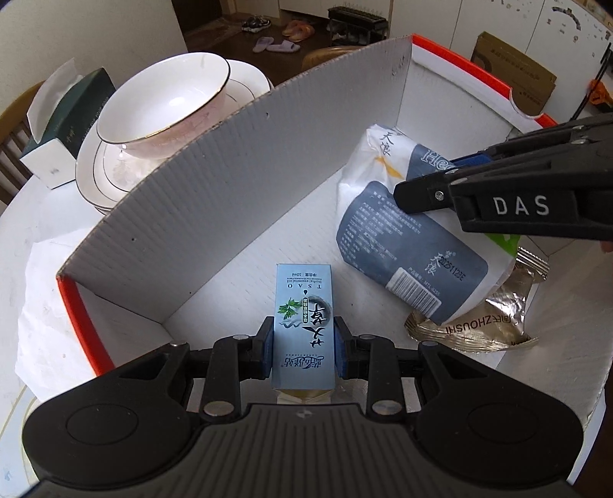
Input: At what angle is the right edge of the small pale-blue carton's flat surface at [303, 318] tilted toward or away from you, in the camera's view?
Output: 2° away
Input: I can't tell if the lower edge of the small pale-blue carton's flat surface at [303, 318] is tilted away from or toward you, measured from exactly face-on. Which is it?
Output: toward
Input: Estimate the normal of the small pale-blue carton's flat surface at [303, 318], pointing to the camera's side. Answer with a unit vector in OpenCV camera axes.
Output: [0.04, -0.58, -0.81]
